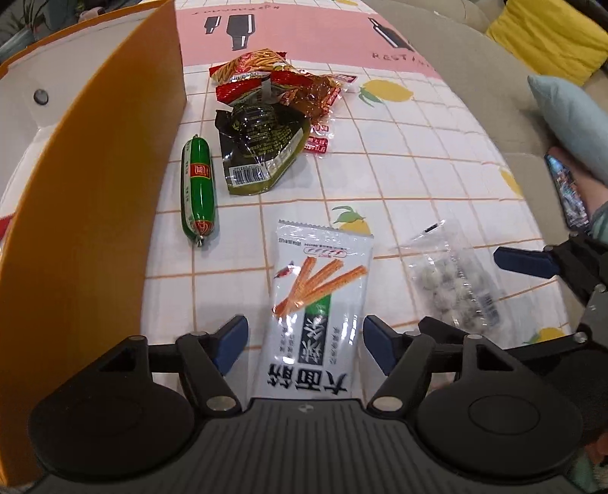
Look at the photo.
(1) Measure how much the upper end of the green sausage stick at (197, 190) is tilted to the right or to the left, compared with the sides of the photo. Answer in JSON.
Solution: {"direction": "left", "degrees": 1}
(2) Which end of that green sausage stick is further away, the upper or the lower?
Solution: Upper.
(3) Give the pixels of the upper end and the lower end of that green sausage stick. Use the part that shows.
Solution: (197, 134) and (200, 246)
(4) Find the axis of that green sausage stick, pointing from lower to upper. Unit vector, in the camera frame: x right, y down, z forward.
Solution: [-0.19, -0.93, 0.31]
